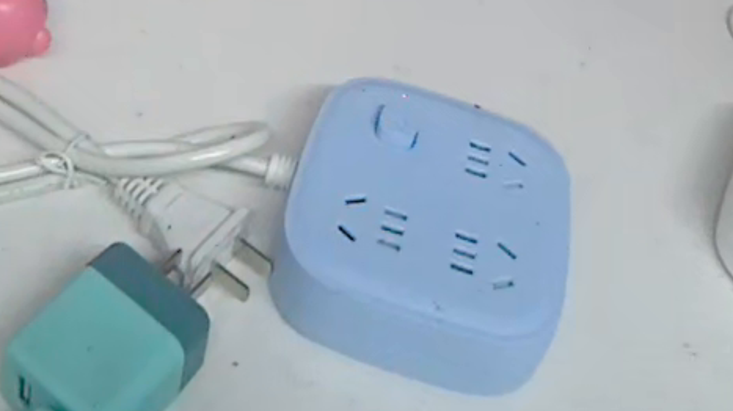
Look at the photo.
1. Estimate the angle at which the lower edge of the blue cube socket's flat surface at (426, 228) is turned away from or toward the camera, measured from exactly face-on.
42 deg toward
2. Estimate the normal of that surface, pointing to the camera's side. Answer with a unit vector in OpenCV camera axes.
[0.21, -0.66, -0.72]
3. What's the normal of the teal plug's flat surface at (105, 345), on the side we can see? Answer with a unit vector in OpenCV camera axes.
[0.19, -0.59, -0.78]
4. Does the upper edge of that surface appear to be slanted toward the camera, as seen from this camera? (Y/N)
N
